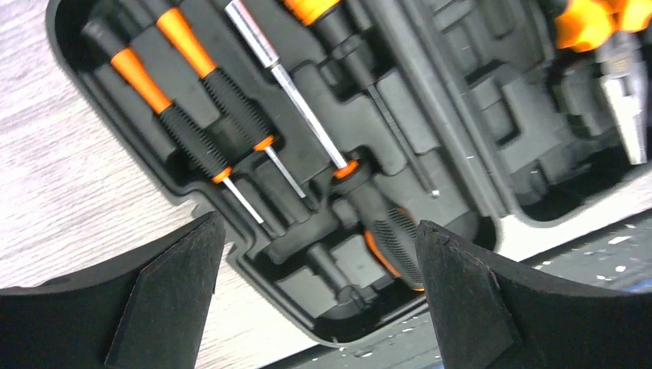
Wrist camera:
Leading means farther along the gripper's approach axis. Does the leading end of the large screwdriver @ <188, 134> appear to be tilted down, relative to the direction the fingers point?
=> nope
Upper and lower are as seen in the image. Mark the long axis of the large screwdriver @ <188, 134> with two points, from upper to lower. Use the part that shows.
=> <90, 20> and <264, 224>
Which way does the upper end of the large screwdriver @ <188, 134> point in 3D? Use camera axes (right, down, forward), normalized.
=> (-0.57, -0.76, -0.31)
